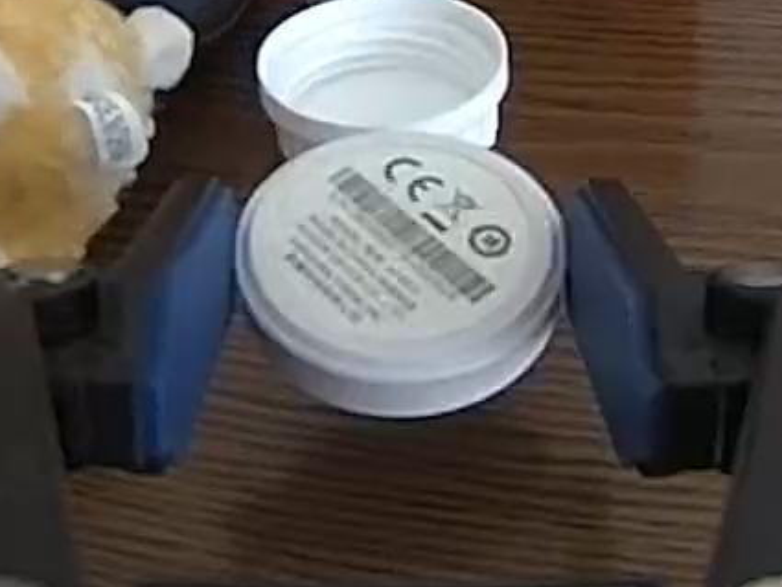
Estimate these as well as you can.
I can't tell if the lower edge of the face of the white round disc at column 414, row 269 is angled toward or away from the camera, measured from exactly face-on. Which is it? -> toward
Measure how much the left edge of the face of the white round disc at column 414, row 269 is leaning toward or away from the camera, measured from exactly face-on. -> away by 6°
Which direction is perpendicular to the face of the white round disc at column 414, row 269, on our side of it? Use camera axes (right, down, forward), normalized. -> [-0.10, -0.63, -0.77]
